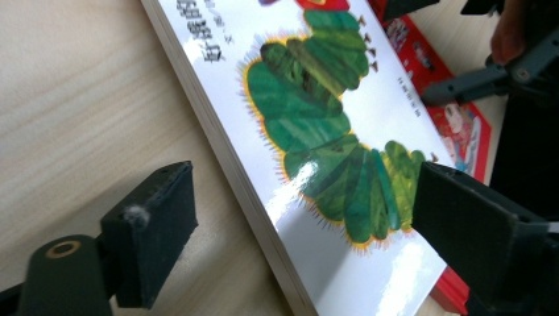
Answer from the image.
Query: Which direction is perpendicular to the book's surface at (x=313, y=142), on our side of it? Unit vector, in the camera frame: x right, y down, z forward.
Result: x=0.48, y=-0.28, z=-0.83
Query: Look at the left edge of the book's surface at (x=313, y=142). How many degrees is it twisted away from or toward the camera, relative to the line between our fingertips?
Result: Toward the camera by 28 degrees
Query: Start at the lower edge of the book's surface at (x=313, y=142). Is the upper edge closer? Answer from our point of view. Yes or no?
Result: No
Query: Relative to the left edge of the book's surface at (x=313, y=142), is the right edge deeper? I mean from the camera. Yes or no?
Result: Yes
